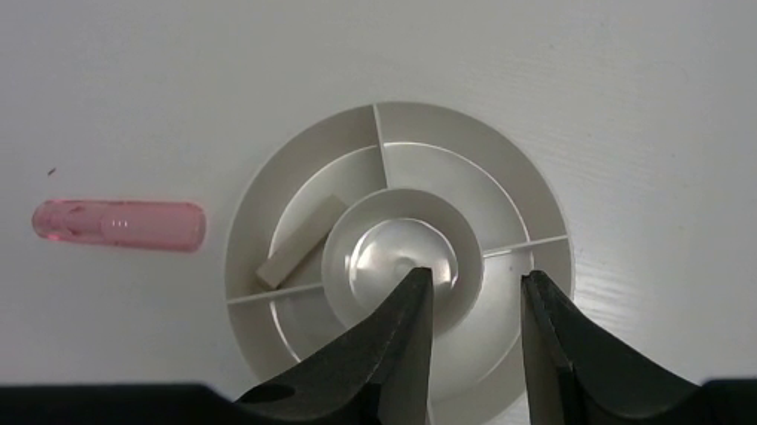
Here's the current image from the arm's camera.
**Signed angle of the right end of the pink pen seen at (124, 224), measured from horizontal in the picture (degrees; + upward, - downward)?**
-3

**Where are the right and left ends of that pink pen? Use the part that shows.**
(206, 229) and (31, 219)

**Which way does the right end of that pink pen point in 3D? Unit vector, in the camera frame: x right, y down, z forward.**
(1.00, 0.07, -0.06)

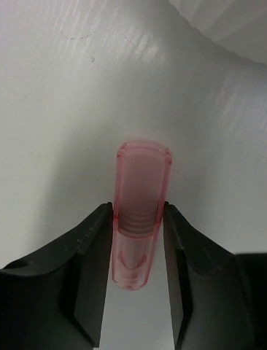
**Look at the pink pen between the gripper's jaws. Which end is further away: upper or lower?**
the lower end

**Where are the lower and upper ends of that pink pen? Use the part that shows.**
(128, 290) and (145, 140)

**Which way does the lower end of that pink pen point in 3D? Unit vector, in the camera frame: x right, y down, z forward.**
(-0.10, 0.94, 0.32)

